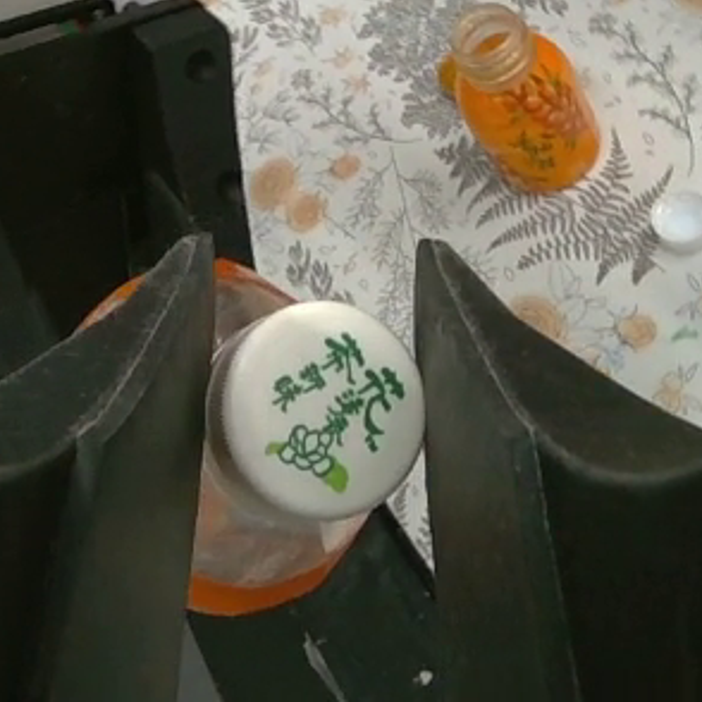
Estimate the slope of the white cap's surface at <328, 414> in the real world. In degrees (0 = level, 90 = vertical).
47 degrees

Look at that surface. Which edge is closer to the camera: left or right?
left

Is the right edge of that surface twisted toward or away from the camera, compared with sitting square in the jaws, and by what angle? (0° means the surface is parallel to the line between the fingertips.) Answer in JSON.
{"direction": "away", "degrees": 18}

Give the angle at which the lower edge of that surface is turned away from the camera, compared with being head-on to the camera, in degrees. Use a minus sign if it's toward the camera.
-3

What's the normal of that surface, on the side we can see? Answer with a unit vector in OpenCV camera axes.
[0.32, -0.11, -0.94]

